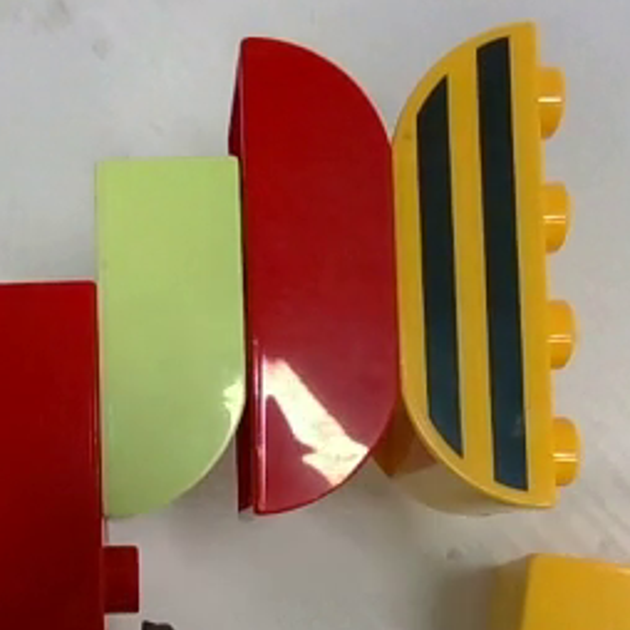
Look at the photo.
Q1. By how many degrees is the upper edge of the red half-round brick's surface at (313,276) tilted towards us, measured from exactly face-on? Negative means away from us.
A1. -16

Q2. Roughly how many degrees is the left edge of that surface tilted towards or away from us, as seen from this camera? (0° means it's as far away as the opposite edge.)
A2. 7 degrees towards

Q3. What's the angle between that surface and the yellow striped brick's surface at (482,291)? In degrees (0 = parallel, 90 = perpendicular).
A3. 3 degrees

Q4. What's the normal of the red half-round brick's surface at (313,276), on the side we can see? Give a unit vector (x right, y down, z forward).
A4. [0.13, -0.23, -0.97]

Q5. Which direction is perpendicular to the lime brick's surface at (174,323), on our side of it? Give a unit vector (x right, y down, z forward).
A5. [0.16, -0.23, -0.96]

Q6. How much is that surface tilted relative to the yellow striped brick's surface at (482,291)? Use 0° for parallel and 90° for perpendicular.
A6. 1 degree

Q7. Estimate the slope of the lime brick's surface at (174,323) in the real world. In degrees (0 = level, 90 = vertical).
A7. 11 degrees

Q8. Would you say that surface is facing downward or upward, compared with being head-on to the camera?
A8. up

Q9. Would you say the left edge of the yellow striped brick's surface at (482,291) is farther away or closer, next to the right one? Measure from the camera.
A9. closer

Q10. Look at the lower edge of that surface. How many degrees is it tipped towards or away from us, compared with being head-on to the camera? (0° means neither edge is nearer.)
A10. 15 degrees towards

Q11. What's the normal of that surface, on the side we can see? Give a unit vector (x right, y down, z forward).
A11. [0.17, -0.23, -0.96]

